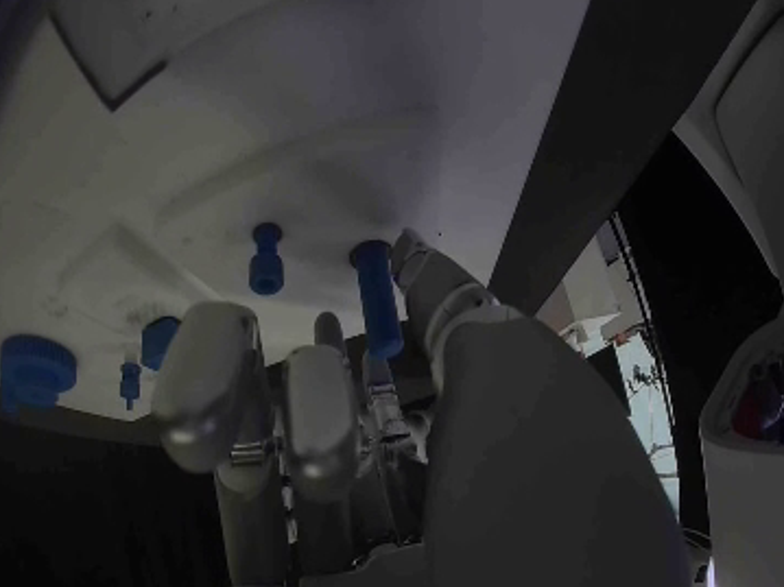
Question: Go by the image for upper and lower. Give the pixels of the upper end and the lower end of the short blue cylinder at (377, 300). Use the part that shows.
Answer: (367, 242) and (387, 358)

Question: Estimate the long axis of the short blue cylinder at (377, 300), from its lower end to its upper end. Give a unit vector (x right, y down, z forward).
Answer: [-0.20, -0.84, 0.50]

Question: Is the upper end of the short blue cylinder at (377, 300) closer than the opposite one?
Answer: No.

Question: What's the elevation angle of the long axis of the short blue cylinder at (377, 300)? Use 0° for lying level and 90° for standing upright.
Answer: 84°.

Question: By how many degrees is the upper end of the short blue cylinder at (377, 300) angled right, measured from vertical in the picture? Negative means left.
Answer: -10

